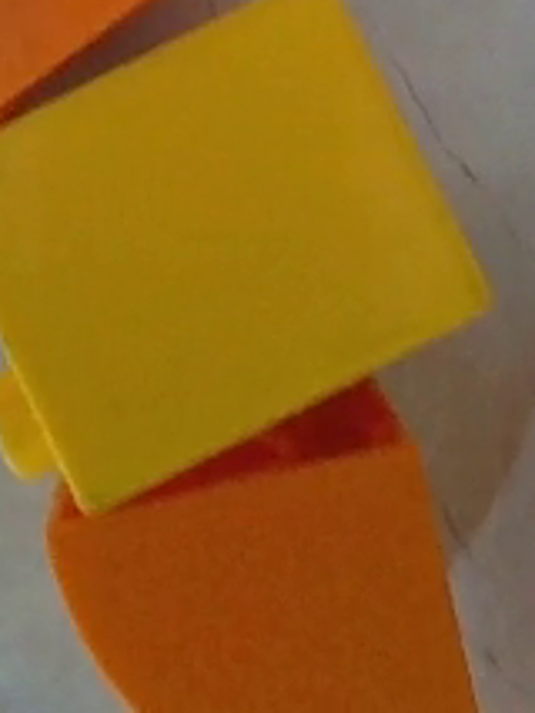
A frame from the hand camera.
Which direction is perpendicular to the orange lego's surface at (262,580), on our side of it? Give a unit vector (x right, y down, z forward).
x=0.05, y=0.23, z=-0.97
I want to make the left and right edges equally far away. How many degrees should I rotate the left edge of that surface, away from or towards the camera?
Turn it 2° away from the camera.
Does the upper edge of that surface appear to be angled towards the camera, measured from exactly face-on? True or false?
True.
